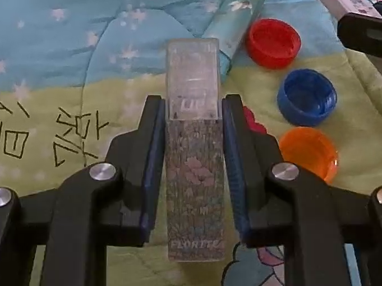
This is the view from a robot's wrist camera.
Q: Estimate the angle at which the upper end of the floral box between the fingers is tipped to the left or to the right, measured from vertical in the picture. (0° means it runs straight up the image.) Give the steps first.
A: Ends: upper x=192, y=38; lower x=197, y=262
Result: Left by 1 degree
